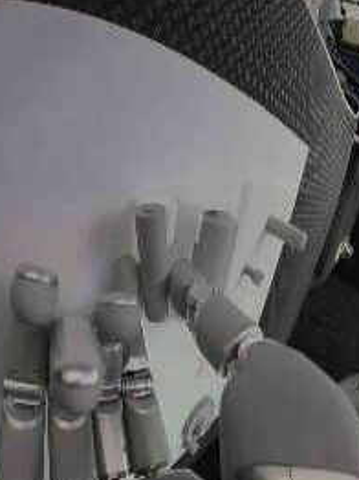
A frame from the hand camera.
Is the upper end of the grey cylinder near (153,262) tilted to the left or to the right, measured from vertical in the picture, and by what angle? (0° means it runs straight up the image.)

to the left by 4°

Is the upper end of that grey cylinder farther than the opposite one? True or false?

false

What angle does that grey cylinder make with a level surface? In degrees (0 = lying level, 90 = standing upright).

1°

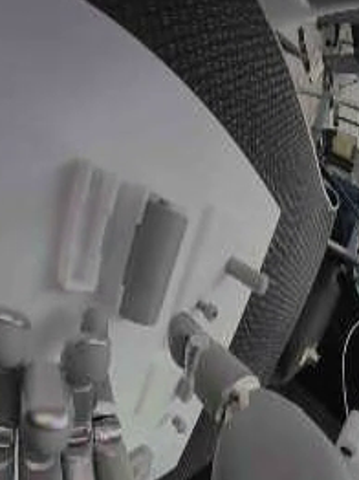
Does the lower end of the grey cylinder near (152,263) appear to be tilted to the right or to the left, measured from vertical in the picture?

to the left

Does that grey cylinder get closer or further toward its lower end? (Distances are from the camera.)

further

